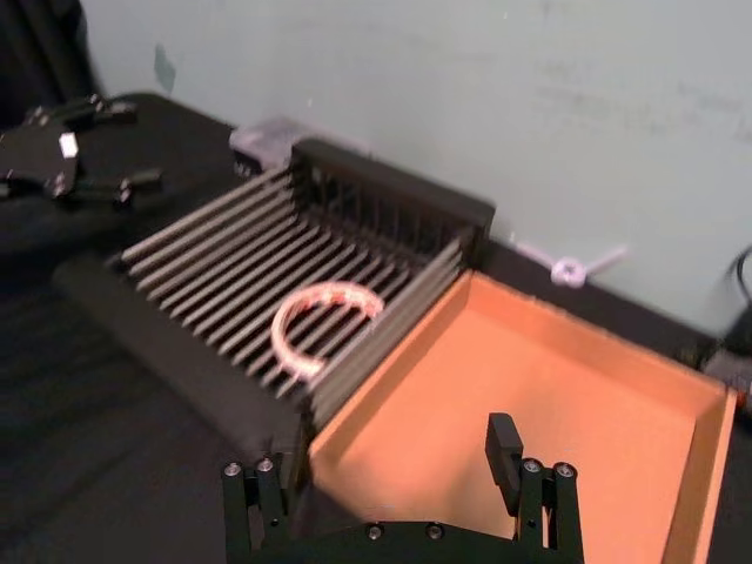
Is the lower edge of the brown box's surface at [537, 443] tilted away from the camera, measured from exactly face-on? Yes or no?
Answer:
no
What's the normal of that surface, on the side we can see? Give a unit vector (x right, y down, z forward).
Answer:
(0.00, -0.74, -0.68)
